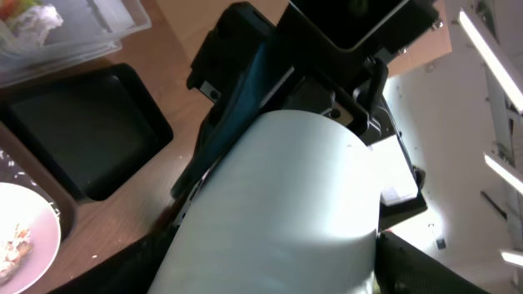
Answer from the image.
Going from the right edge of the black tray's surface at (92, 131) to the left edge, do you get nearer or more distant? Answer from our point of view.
nearer

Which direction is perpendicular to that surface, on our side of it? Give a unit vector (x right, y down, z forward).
x=0.89, y=-0.34, z=-0.31

